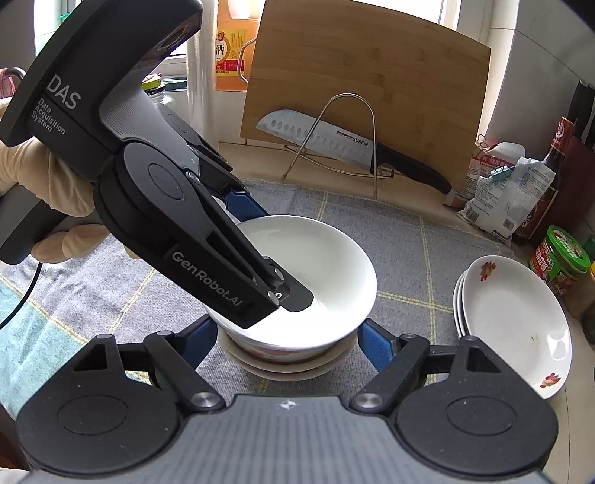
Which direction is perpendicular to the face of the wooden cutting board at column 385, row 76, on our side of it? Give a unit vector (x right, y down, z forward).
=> [-0.16, 0.39, -0.91]
